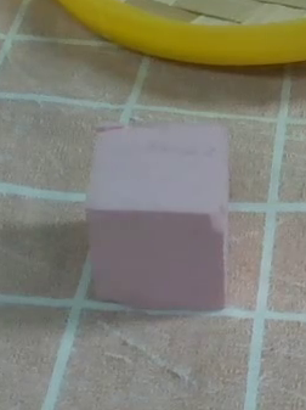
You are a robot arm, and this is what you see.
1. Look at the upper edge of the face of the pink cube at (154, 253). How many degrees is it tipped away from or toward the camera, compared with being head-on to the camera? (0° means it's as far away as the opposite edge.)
toward the camera by 46°
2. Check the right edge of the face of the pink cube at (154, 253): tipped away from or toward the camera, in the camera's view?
toward the camera
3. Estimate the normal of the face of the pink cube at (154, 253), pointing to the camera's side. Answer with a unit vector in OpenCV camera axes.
x=-0.15, y=0.68, z=-0.72
